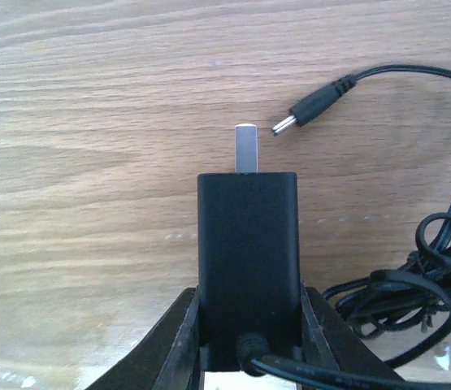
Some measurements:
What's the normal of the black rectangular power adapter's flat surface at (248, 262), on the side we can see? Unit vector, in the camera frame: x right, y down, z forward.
(-0.06, -0.13, -0.99)

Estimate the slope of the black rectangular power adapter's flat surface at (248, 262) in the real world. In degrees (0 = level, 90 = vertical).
8°

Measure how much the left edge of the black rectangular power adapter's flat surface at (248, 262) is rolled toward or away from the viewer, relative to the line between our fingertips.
1° toward

